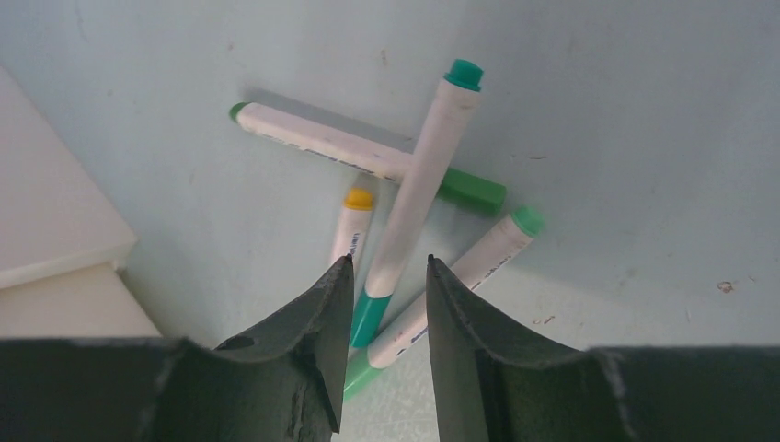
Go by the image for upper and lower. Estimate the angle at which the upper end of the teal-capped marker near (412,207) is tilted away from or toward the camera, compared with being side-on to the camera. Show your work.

Ends: upper (471,63); lower (354,346)
Axis, lower to upper (right, down, forward): [0.33, -0.83, -0.45]
Result: 28 deg toward.

